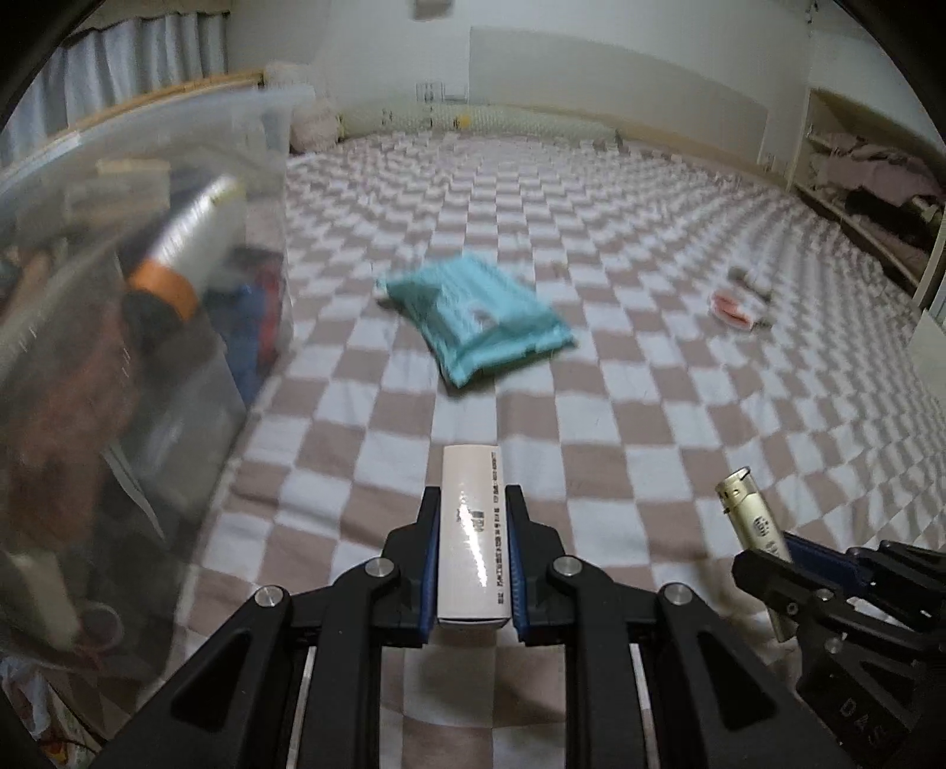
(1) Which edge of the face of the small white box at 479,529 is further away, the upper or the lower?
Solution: Upper
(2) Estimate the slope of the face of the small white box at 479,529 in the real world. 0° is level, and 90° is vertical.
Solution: 3°
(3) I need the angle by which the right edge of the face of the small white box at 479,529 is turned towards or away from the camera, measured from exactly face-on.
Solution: 0°
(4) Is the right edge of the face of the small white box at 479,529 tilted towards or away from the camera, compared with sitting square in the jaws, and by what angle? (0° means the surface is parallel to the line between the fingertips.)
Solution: 2° towards
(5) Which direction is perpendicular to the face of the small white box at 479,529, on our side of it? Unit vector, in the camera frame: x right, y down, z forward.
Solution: [-0.01, -0.74, -0.67]
